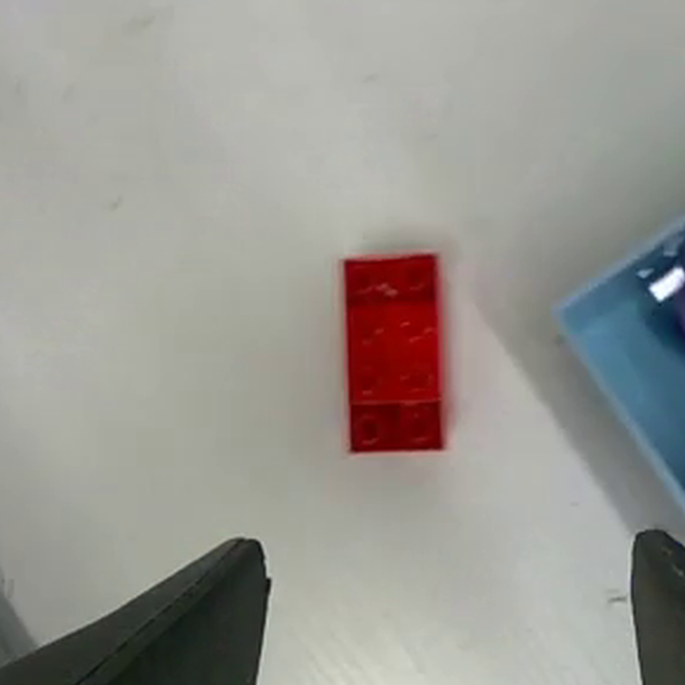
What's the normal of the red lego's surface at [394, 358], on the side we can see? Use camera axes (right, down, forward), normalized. x=-0.19, y=-0.07, z=-0.98
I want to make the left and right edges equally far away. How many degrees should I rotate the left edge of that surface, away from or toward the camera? Turn it toward the camera by 8°.
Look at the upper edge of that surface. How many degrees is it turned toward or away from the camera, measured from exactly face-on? Away by 3°.
